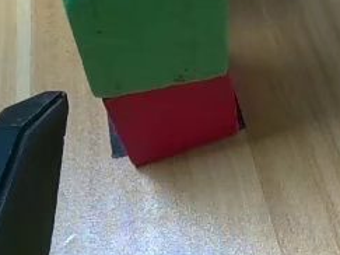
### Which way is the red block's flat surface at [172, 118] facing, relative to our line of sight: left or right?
right

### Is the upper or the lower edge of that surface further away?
the lower edge

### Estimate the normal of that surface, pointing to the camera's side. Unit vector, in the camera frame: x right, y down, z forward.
(0.25, 0.76, -0.59)

